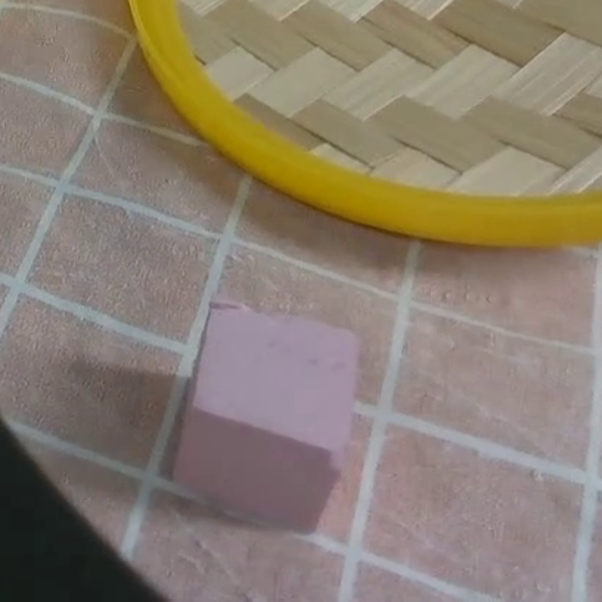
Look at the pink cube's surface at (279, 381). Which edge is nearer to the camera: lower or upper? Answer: lower
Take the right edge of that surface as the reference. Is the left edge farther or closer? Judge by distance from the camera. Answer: closer
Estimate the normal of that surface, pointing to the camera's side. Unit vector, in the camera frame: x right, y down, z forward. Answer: [0.22, -0.62, -0.75]
